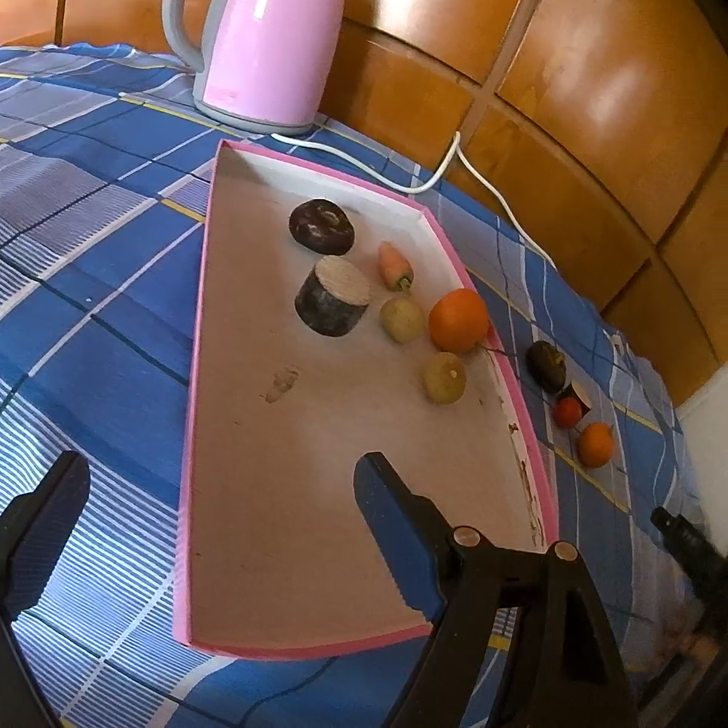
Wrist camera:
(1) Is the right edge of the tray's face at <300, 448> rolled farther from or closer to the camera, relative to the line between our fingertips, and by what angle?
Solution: farther by 12°
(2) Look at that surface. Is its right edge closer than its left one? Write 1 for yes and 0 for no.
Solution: 0
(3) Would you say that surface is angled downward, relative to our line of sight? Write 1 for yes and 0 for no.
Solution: 0
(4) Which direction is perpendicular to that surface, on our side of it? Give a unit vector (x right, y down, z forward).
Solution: (0.50, -0.54, -0.68)
